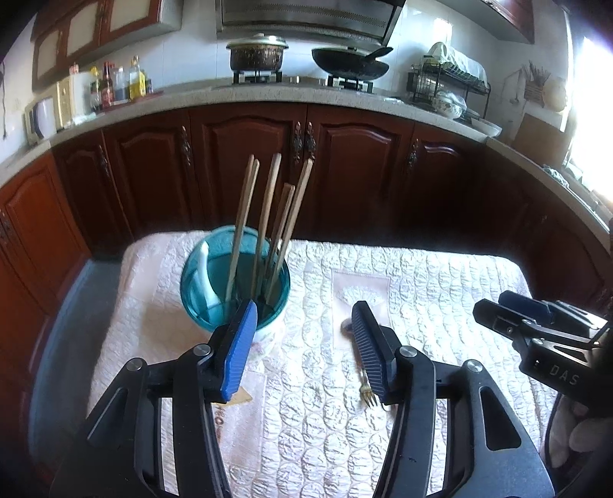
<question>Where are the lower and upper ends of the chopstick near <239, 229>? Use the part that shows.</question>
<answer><227, 304> and <255, 155></answer>
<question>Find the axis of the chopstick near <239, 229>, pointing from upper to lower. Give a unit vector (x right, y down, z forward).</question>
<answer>[-0.24, 0.95, 0.21]</answer>
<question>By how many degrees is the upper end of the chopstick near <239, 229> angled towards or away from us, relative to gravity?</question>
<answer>27 degrees away from us</answer>
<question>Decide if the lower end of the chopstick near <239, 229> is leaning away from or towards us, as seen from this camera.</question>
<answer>Away from us</answer>
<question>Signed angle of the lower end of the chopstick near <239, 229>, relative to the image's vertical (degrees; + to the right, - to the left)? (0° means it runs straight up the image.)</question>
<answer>-11</answer>
